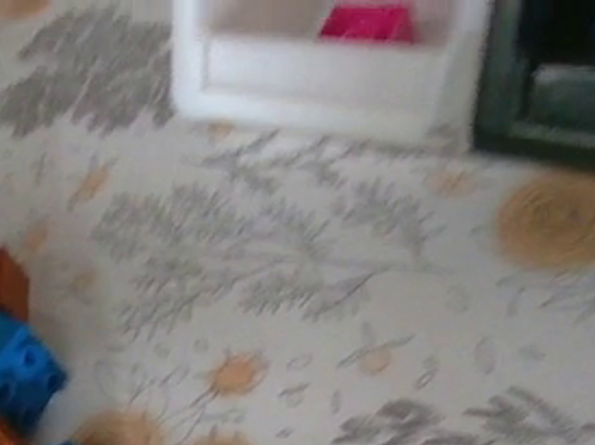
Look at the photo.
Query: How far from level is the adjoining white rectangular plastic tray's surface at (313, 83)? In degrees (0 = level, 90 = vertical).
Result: 52°
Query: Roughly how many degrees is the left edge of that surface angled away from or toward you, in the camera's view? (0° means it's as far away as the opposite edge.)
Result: 31° away
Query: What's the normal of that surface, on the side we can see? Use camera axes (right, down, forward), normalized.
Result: (-0.53, 0.15, -0.83)
